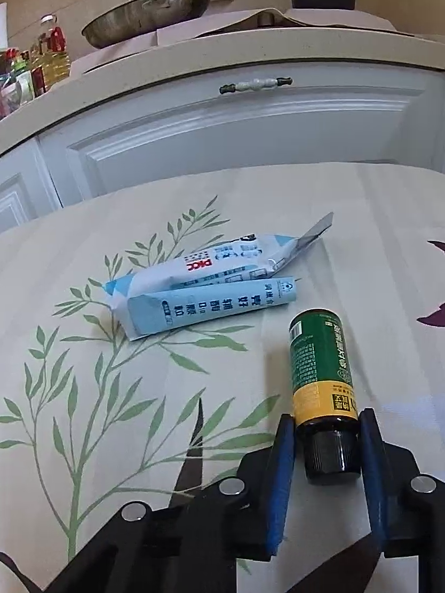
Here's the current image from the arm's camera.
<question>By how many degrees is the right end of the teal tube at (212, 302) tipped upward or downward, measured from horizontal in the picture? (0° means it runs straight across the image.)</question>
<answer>12 degrees up</answer>
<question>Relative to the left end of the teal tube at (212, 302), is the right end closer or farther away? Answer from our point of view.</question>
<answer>closer</answer>
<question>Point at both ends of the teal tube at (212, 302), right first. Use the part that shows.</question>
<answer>(295, 287) and (130, 321)</answer>
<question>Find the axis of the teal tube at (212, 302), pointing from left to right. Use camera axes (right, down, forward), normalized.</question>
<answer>x=0.98, y=-0.18, z=-0.10</answer>
